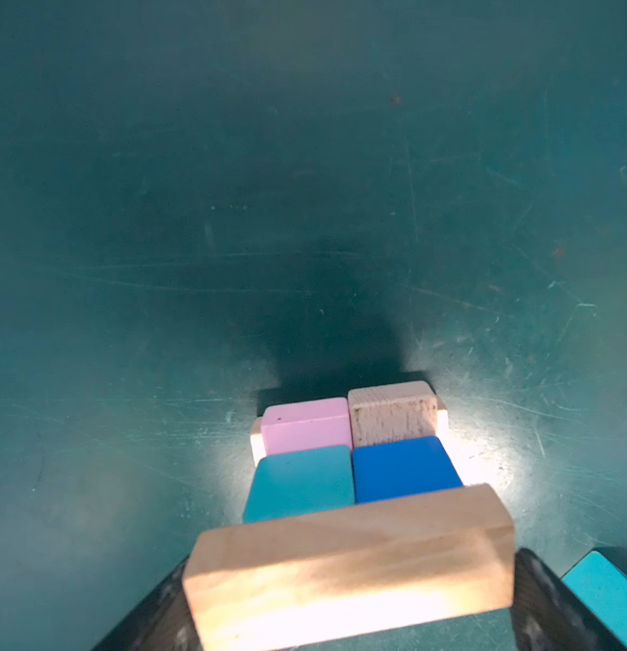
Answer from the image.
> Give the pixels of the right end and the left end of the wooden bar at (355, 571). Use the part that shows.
(517, 538) and (181, 607)
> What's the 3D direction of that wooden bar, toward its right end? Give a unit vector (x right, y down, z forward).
[0.99, -0.16, -0.05]
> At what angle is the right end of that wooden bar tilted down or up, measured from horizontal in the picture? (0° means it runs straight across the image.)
Up by 12°.
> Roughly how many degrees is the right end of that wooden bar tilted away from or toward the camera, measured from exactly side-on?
Toward by 2°.
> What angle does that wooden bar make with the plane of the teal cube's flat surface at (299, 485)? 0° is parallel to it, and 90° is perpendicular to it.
2°.
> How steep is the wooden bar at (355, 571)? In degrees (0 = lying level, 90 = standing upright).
2°.
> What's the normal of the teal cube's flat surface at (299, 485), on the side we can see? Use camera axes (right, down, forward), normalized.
[-0.14, -0.94, -0.32]
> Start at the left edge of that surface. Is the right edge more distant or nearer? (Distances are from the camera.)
Nearer.
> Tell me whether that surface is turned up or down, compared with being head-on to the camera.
Up.
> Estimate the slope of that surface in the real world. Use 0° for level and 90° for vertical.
84°.
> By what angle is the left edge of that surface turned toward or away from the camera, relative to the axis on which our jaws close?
Away by 5°.
